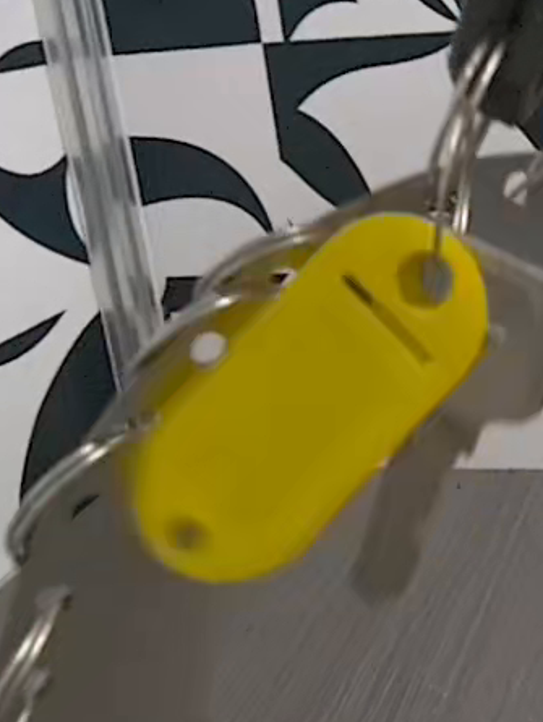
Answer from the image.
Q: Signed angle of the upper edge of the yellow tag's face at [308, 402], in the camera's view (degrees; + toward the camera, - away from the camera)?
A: 11
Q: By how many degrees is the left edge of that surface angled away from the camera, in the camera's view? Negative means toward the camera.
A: 4
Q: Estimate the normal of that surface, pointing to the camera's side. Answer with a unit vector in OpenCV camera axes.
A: (-0.10, 0.16, -0.98)
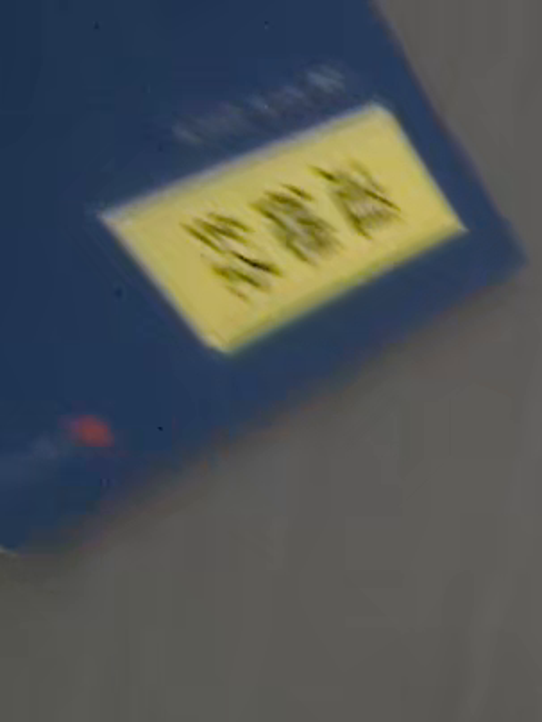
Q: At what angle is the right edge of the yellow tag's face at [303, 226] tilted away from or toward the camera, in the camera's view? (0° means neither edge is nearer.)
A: away by 39°
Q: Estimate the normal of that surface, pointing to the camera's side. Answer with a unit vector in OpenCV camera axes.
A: (0.61, -0.07, -0.79)
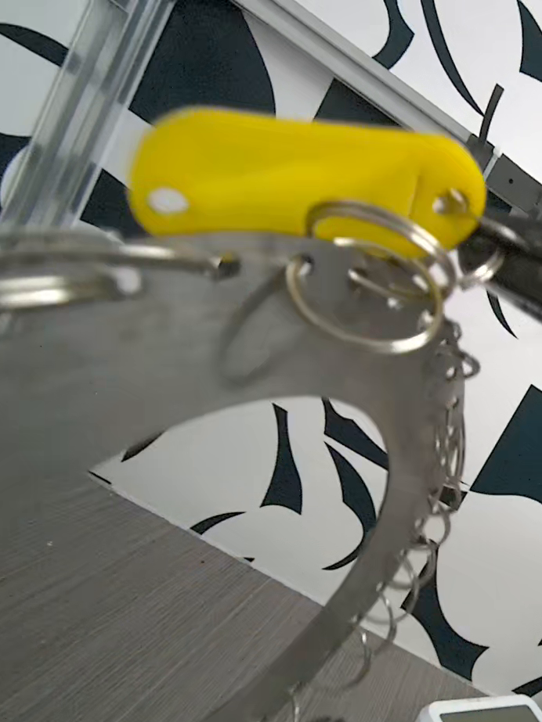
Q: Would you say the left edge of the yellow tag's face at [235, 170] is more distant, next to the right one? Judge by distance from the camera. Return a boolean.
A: true
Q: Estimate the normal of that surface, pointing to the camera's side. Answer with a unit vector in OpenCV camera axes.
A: (-0.36, 0.12, -0.93)
